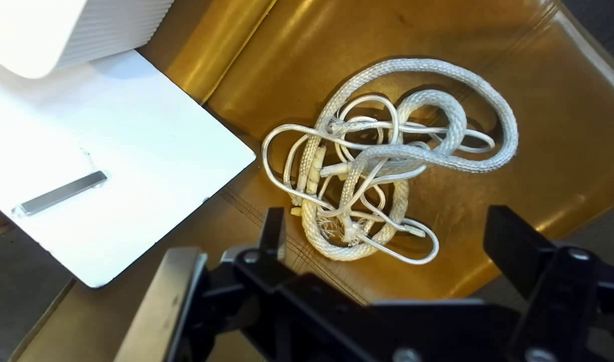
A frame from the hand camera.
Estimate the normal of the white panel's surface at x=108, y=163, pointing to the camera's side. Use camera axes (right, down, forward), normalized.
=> x=0.48, y=-0.58, z=-0.66
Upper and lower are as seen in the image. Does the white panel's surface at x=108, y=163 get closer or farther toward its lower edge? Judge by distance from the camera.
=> closer
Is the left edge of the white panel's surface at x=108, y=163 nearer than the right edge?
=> yes
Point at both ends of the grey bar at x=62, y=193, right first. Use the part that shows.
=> x=106, y=174 and x=12, y=216
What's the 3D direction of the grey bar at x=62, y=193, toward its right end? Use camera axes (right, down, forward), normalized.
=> x=0.50, y=-0.43, z=0.75
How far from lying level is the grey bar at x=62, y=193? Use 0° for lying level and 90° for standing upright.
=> 62°
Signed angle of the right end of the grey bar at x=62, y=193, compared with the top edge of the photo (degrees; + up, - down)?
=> 24
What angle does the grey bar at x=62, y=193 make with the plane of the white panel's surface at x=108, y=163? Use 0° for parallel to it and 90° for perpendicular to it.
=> 0°
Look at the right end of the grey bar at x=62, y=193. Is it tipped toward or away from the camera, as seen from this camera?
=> away
